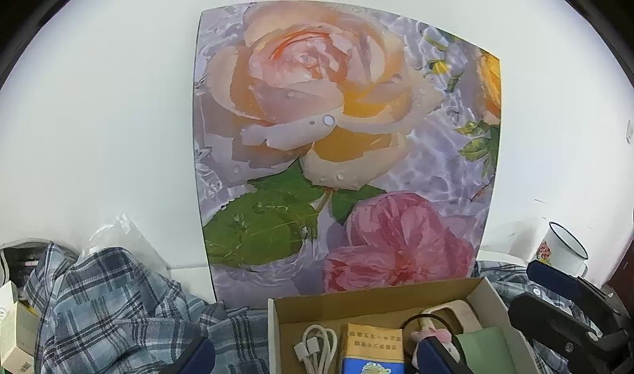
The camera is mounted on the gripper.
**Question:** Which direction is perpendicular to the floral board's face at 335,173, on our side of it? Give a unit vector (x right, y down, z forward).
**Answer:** x=0.12, y=0.18, z=-0.98

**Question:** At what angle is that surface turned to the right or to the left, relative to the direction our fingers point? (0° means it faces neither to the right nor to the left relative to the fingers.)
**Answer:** 7 deg right

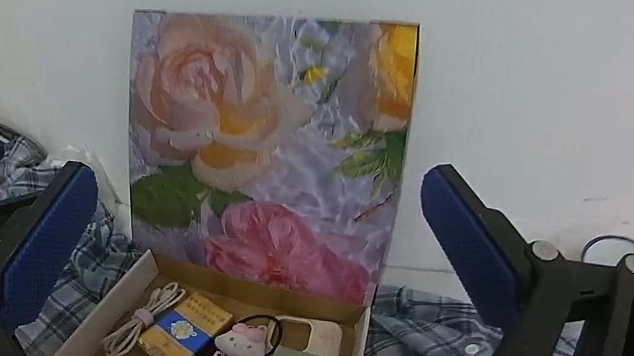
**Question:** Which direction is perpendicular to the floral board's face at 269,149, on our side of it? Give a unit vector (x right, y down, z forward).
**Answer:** x=-0.26, y=0.31, z=-0.92

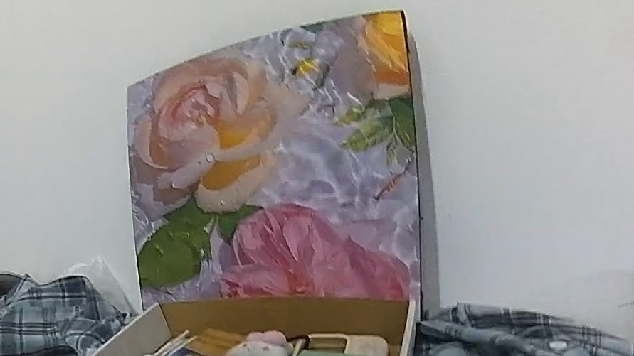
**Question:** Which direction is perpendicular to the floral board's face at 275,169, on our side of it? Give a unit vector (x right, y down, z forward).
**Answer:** x=-0.38, y=-0.12, z=-0.92

